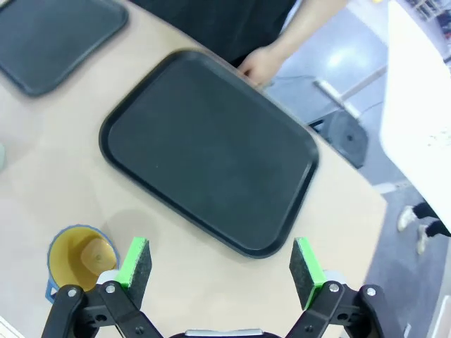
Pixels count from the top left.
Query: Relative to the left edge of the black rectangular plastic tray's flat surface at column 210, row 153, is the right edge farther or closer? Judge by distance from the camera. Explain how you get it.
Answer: Normal (right, down, forward): x=0.32, y=-0.23, z=-0.92
Result: Farther.
